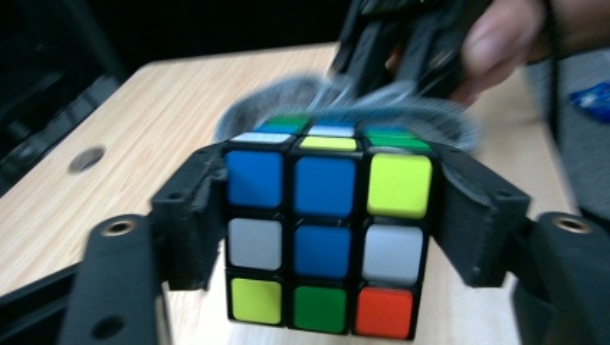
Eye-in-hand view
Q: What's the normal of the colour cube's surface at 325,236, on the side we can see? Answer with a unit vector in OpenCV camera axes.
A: x=-0.08, y=0.20, z=-0.98
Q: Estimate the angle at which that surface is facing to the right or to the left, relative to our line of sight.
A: Left by 1 degree
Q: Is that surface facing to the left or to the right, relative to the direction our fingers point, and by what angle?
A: Left by 4 degrees
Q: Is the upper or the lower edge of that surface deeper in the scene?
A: Lower
